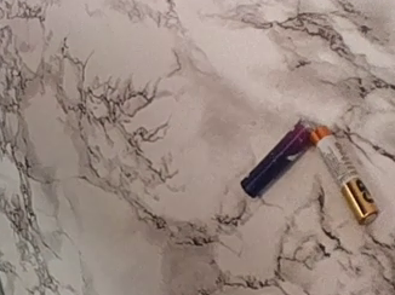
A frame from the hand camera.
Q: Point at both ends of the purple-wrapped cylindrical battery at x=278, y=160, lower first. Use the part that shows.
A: x=246, y=192 and x=310, y=127
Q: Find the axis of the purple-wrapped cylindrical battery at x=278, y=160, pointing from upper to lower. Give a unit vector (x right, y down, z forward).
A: [-0.63, 0.69, 0.35]
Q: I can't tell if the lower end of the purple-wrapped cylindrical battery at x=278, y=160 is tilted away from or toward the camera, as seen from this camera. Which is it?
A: Away
